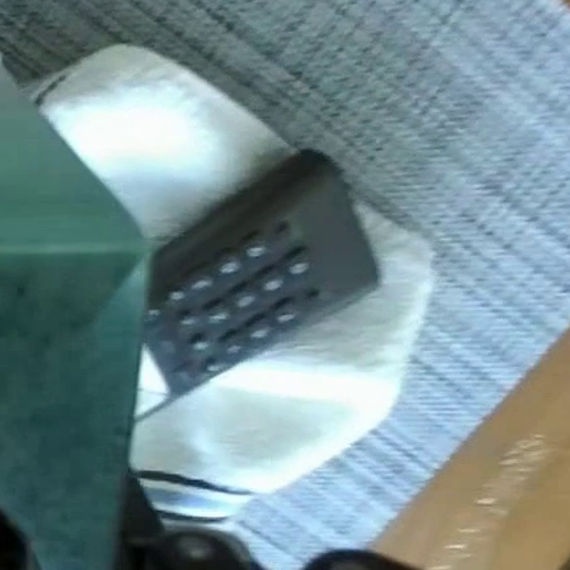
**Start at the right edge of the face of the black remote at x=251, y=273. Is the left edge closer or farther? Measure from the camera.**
Closer.

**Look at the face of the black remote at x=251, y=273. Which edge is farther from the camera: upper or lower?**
Lower.

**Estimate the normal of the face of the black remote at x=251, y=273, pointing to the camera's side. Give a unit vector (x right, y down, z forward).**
[0.46, 0.29, -0.84]

